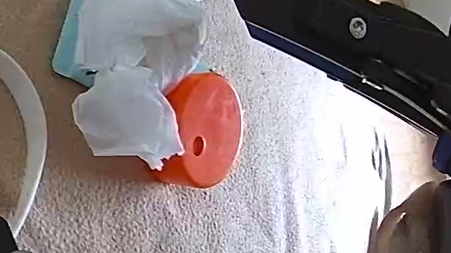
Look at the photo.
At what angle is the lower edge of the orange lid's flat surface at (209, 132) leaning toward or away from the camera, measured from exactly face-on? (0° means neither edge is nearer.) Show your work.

Normal (right, down, forward): x=0.80, y=0.02, z=-0.60
Result: 3 degrees away

